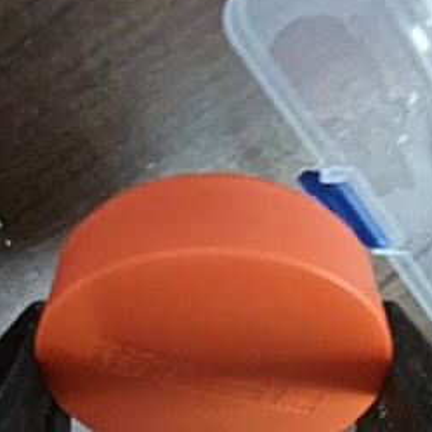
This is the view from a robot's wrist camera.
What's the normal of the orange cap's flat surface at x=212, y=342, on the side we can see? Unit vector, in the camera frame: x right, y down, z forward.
[-0.01, 0.57, -0.82]
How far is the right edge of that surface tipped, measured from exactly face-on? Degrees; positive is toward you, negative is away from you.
1
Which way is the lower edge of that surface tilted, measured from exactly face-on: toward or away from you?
away from me
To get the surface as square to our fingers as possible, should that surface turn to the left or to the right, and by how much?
turn it 1 deg to the right
